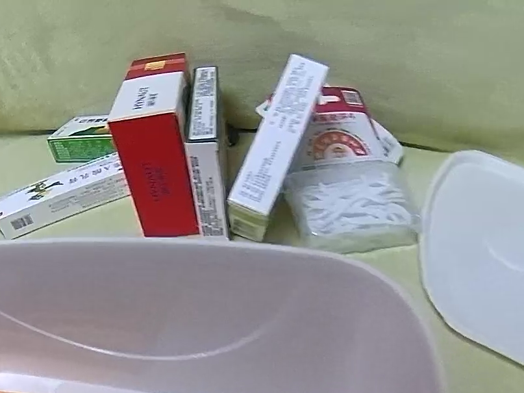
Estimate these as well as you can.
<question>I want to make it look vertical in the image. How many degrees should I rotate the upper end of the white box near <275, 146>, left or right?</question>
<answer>turn it 22 deg left</answer>
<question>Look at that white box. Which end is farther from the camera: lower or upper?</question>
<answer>upper</answer>
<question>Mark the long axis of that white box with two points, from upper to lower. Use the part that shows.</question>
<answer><310, 58> and <238, 235></answer>
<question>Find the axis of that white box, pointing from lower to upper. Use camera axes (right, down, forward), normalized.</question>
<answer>x=0.37, y=-0.88, z=0.29</answer>
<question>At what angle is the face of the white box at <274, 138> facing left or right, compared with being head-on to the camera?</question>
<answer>2 deg right</answer>
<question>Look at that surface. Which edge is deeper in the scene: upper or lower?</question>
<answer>upper</answer>
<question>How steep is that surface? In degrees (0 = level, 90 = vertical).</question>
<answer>32 deg</answer>
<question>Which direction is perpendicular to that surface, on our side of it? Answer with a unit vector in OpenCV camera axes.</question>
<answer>x=0.01, y=-0.33, z=-0.94</answer>
